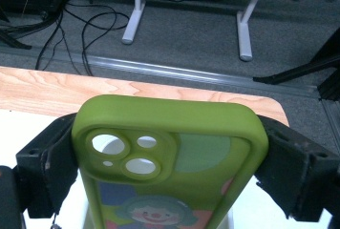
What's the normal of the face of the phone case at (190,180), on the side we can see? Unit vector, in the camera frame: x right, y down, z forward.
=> (0.06, 0.60, -0.80)
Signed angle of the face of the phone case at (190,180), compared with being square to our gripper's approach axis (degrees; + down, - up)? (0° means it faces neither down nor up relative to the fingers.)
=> 19
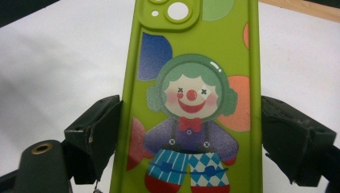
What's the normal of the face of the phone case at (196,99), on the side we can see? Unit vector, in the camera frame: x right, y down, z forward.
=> (-0.10, -0.19, -0.98)
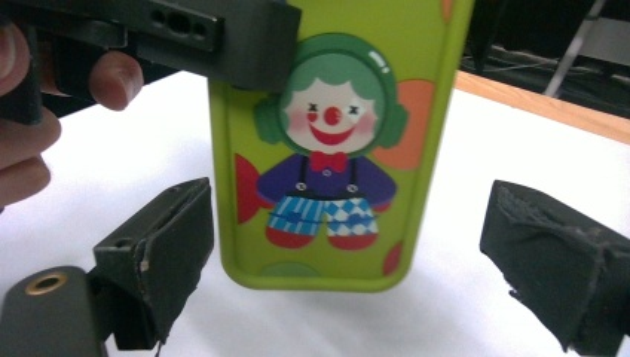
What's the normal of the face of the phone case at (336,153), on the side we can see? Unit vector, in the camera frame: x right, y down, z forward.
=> (0.02, 0.42, -0.91)
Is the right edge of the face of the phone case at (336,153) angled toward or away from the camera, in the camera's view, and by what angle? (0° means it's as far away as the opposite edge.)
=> away by 5°
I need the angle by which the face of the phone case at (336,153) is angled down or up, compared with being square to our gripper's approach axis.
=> down by 7°
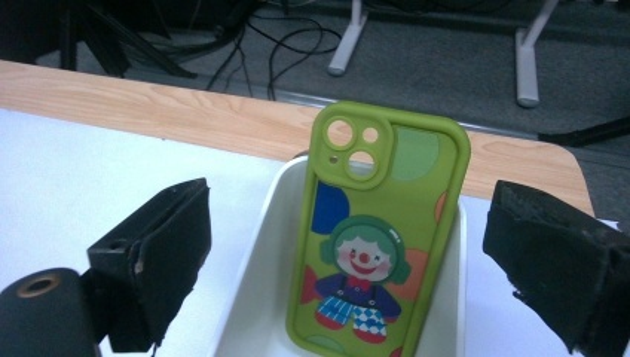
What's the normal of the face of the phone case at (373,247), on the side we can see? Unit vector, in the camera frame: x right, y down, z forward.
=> (-0.30, 0.24, -0.92)
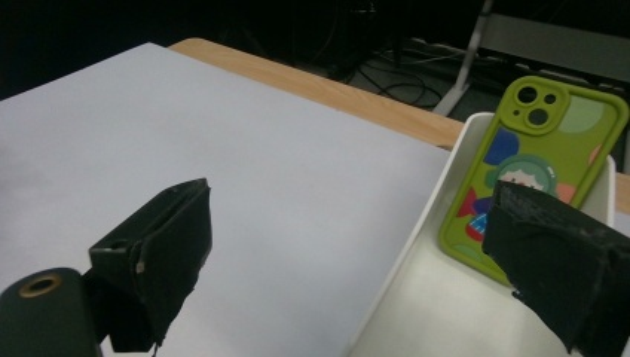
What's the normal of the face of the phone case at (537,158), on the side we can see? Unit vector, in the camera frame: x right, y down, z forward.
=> (-0.48, 0.01, -0.88)
